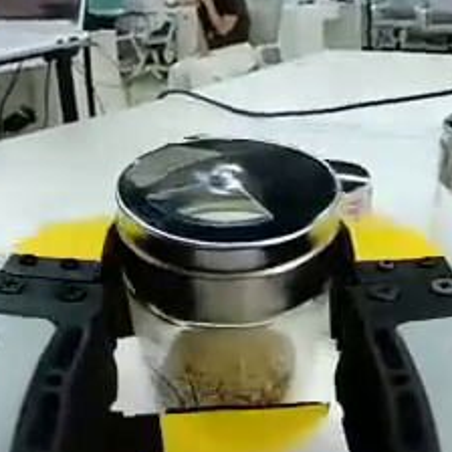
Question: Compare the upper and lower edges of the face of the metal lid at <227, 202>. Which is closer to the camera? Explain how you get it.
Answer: Normal (right, down, forward): [-0.02, -0.76, -0.65]
Result: Lower.

